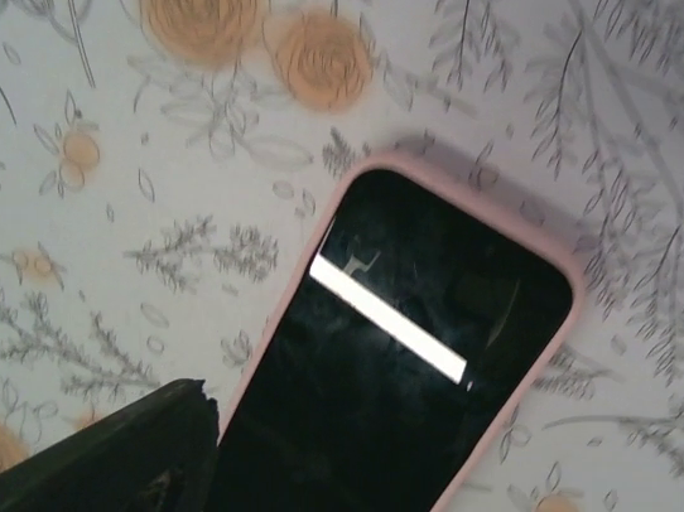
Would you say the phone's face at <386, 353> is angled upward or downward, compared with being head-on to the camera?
downward
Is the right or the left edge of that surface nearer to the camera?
the right edge
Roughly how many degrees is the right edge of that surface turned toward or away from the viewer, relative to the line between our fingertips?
toward the viewer by 8 degrees
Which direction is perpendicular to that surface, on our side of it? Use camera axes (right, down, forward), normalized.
x=-0.37, y=0.33, z=-0.87
